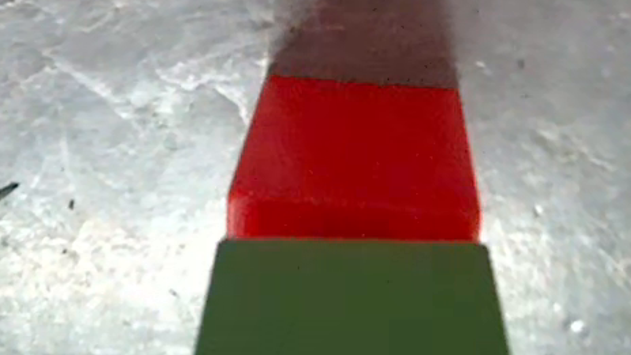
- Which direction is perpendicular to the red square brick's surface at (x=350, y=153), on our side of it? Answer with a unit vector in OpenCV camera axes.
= [0.04, -0.86, -0.51]
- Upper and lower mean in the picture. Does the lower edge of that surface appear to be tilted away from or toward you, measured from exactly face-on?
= Toward.
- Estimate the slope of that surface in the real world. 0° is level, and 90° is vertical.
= 87°.
